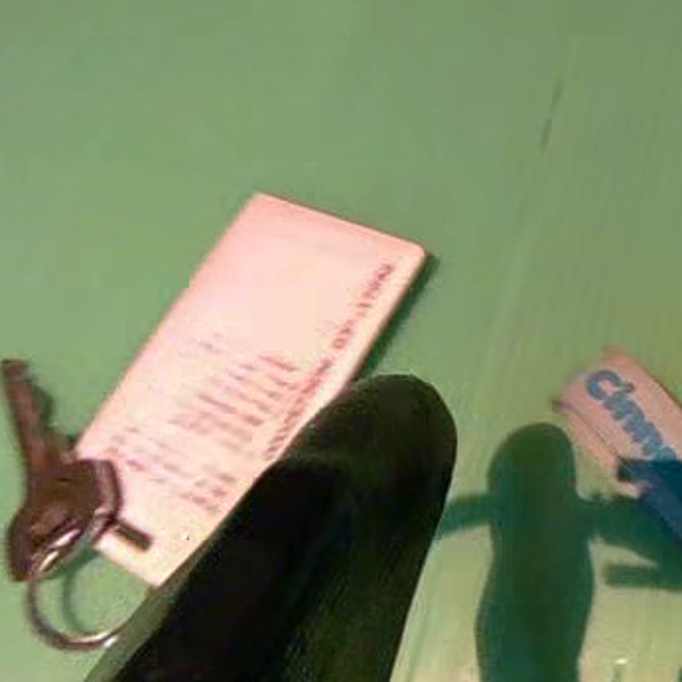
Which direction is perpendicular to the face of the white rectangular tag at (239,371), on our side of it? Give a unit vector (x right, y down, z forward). [-0.44, -0.47, -0.76]
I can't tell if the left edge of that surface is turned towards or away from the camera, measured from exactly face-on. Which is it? Away from the camera.
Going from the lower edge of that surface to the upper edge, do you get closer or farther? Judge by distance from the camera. Farther.
